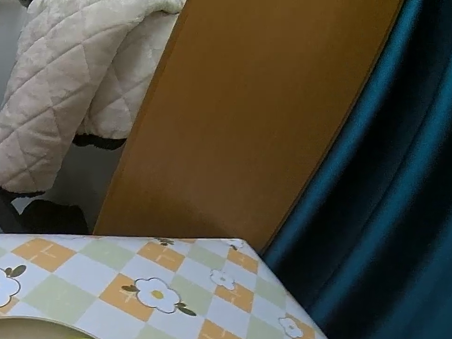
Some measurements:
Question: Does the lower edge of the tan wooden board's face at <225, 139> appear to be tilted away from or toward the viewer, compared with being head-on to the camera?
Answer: away from the viewer

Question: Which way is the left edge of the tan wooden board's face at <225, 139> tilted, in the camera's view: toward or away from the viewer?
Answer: toward the viewer

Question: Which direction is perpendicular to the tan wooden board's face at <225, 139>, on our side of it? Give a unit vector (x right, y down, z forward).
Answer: (0.16, 0.34, -0.93)

